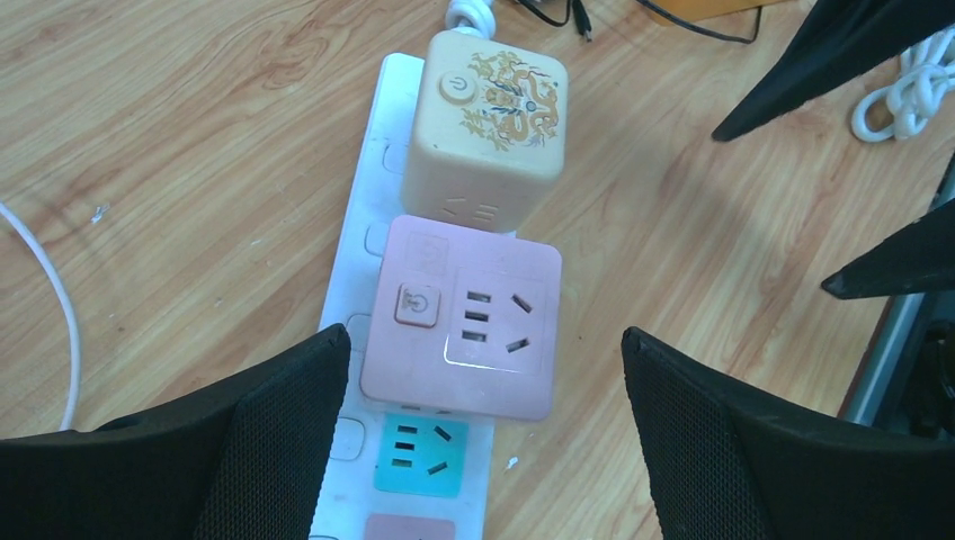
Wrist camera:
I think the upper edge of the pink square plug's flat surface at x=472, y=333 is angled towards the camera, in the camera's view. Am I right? No
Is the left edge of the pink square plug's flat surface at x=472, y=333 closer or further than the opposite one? Closer
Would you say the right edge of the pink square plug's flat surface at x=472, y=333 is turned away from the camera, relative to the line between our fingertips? Yes
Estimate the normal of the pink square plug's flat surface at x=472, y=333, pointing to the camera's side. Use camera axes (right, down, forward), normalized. [0.24, -0.29, -0.92]
